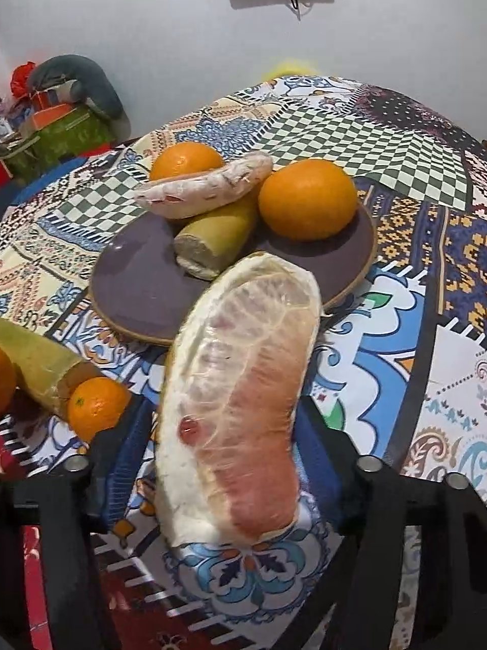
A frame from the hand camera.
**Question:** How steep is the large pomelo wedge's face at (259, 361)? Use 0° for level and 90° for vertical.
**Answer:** 32 degrees

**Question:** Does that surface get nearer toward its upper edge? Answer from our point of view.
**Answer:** No

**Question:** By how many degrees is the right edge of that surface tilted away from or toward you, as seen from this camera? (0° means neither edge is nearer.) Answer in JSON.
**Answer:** {"direction": "away", "degrees": 16}

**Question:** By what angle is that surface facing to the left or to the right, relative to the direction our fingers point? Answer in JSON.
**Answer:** {"direction": "right", "degrees": 10}

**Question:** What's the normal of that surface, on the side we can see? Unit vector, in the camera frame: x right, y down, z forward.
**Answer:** x=0.22, y=-0.28, z=-0.93

